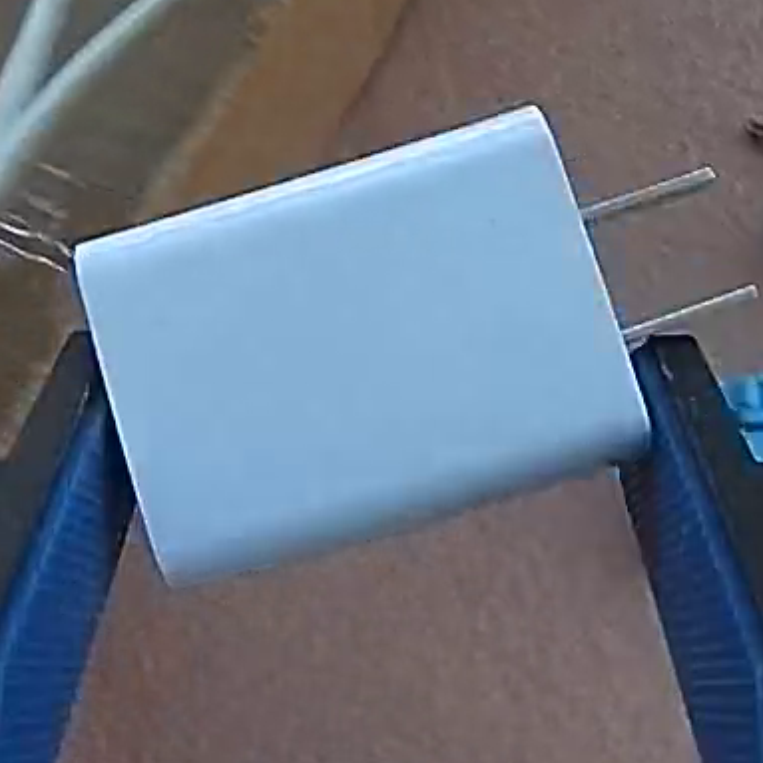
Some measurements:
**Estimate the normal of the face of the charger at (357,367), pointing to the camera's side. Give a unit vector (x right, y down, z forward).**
[-0.01, -0.08, -1.00]

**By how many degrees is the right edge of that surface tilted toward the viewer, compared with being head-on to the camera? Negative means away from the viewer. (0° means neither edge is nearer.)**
1

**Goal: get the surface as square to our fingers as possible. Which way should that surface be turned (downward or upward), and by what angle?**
turn it 35 degrees downward

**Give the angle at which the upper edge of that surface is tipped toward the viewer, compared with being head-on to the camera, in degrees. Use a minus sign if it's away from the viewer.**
-5

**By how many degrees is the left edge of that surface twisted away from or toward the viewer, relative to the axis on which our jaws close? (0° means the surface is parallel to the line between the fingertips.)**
1 degree away from the viewer

